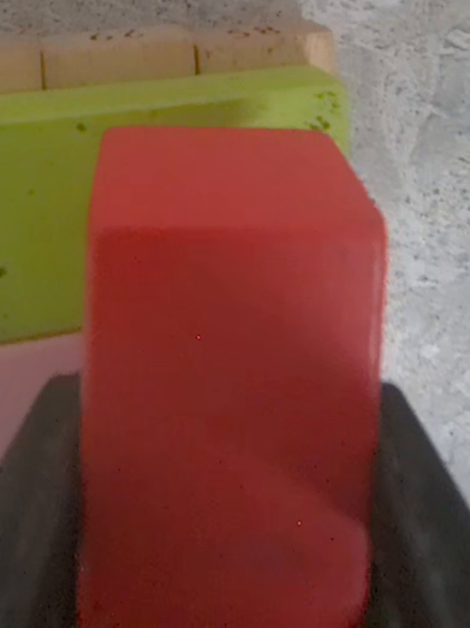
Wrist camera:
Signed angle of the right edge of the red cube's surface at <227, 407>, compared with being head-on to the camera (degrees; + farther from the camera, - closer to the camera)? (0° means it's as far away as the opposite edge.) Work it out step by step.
Normal (right, down, forward): x=0.11, y=0.43, z=-0.90
Result: 6
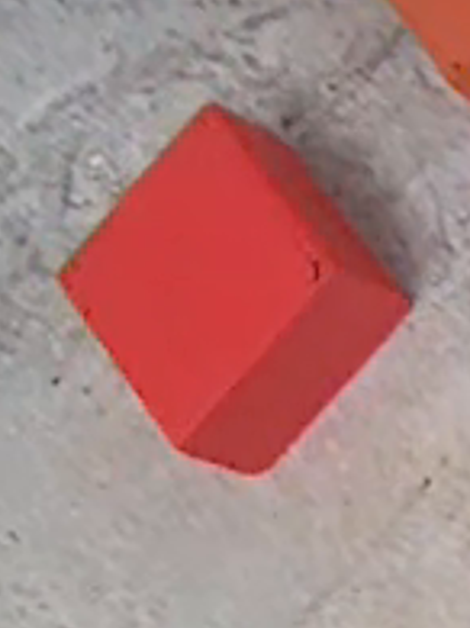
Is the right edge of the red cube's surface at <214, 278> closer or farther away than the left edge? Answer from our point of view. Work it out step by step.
Normal (right, down, forward): x=-0.64, y=-0.27, z=-0.72
Result: Closer.
